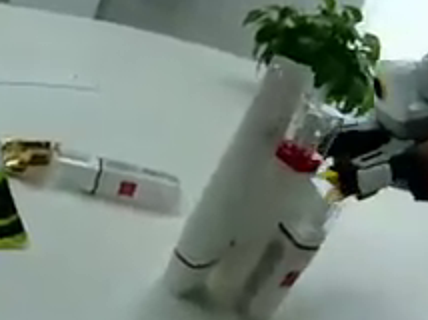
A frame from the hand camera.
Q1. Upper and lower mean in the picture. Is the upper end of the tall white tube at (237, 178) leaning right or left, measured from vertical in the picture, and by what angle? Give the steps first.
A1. Ends: upper (295, 61); lower (173, 293)
Result: right by 28°

